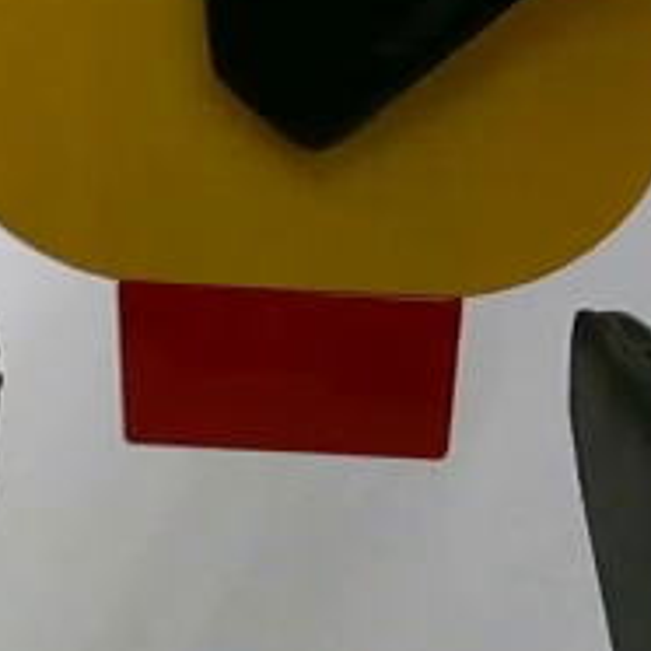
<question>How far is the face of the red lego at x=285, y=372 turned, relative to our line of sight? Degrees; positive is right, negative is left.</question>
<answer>-2</answer>
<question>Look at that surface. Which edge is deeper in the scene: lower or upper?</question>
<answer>lower</answer>
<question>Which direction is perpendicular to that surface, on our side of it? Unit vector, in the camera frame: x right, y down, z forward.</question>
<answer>[-0.01, 0.49, -0.87]</answer>
